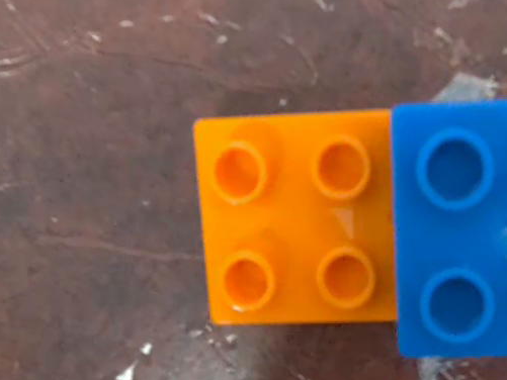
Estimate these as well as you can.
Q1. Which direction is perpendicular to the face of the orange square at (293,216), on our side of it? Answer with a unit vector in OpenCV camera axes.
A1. (-0.26, 0.07, -0.96)

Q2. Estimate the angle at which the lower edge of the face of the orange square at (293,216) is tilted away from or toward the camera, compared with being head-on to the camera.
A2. 6° away

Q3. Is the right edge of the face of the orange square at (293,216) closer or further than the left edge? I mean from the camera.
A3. closer

